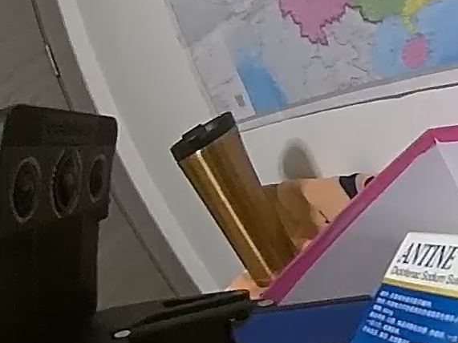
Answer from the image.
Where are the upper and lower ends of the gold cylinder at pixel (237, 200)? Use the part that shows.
(198, 125) and (282, 274)

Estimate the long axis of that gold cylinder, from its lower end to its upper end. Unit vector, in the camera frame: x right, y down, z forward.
[-0.49, -0.83, -0.25]

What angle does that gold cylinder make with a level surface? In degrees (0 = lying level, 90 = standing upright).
85 deg

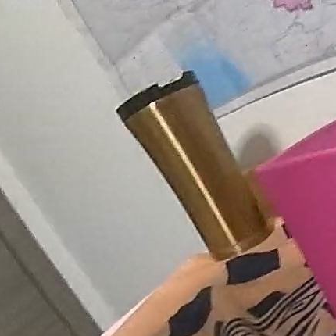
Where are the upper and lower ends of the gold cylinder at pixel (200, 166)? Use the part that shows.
(152, 86) and (246, 250)

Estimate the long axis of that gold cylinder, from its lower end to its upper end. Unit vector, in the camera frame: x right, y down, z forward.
[-0.50, -0.86, -0.11]

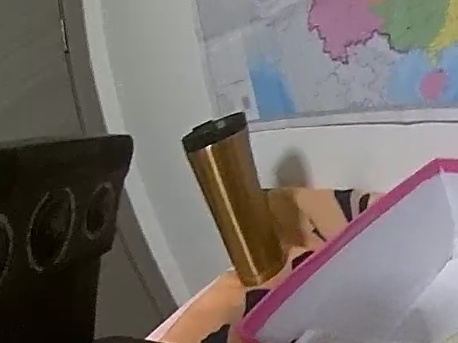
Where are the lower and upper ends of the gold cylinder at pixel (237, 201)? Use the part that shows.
(264, 283) and (216, 118)

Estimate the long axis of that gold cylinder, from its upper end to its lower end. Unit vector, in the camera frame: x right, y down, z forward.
[0.30, 0.92, 0.27]

